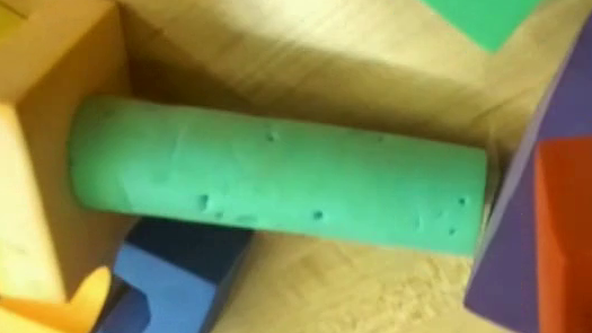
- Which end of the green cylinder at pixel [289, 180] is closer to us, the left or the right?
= Right.
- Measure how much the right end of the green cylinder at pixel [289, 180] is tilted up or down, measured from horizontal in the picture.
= 8 degrees down.
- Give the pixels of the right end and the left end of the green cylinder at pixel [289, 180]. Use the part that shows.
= [484, 207] and [68, 149]
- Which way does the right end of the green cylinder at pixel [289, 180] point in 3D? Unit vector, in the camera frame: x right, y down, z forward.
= x=0.97, y=0.11, z=-0.19
